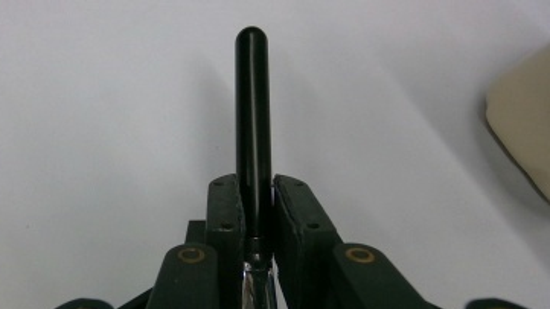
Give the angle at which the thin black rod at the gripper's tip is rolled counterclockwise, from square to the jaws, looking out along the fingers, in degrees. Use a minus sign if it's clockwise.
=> 2
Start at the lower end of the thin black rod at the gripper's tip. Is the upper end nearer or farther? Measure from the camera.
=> farther
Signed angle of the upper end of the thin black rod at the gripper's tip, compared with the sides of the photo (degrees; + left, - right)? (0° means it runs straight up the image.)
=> 2
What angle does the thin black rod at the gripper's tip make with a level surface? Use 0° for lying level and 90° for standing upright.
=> 10°
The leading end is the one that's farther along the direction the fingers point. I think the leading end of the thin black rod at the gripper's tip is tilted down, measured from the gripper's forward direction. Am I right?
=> no
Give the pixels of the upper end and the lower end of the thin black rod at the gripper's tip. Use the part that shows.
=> (249, 27) and (257, 241)
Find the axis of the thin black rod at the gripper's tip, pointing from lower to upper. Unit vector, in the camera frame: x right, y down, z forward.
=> x=-0.04, y=-0.99, z=0.12
